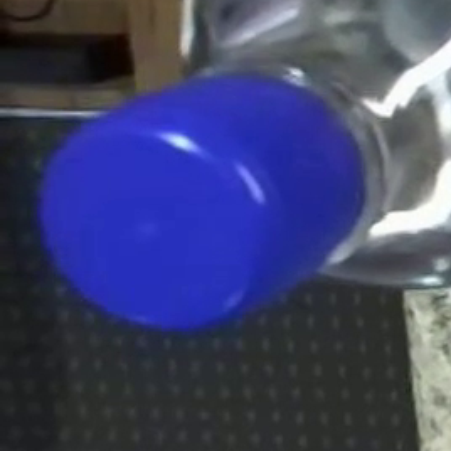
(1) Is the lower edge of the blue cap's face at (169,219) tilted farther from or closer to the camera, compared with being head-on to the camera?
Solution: Farther
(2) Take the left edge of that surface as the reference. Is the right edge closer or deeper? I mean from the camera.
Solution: Closer
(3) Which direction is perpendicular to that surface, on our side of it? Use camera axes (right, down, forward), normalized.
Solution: (-0.50, 0.32, -0.80)
